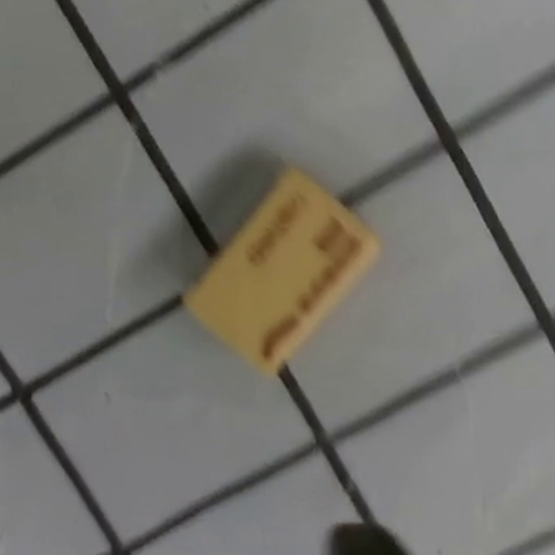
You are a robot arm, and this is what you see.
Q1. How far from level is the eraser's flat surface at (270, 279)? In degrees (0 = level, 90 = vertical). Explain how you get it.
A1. Normal (right, down, forward): [0.11, 0.11, -0.99]
Up: [0.09, 0.16, -0.98]
Result: 3 deg

